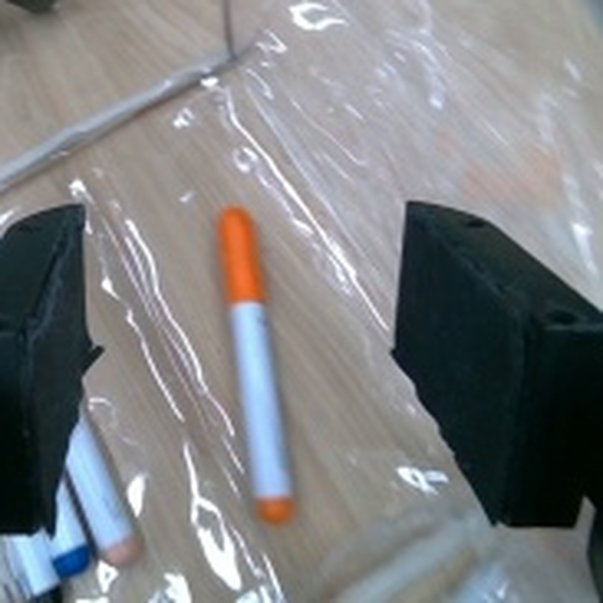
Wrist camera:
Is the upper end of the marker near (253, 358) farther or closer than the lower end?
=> Farther
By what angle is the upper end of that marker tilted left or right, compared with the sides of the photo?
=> Left by 7 deg
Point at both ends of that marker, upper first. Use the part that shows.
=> (234, 208) and (274, 523)
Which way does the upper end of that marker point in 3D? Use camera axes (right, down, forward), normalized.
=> (-0.14, -0.96, 0.25)
